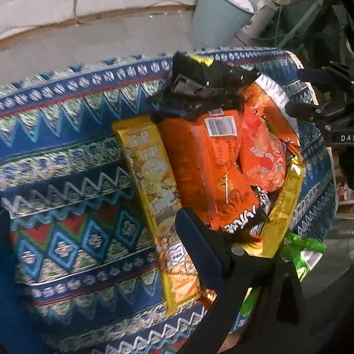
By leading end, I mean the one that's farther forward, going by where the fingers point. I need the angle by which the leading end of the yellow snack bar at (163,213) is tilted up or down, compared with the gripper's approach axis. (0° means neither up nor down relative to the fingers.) 61° up
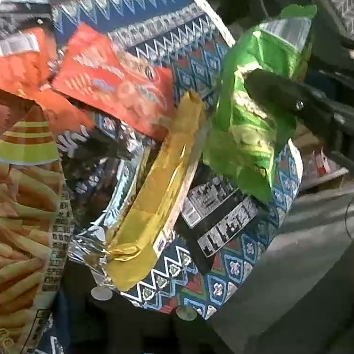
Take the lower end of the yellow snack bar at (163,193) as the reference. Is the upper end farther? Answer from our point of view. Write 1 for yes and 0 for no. 1
